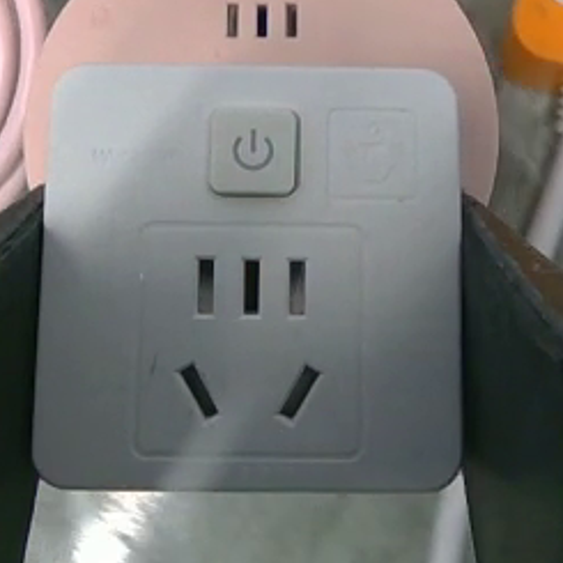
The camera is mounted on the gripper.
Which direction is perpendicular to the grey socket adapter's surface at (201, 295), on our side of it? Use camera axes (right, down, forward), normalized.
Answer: [0.02, -0.03, -1.00]
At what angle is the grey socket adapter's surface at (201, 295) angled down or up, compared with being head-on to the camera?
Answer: 1 degree up
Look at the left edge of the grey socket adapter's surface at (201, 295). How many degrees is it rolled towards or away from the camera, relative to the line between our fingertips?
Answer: 2 degrees towards
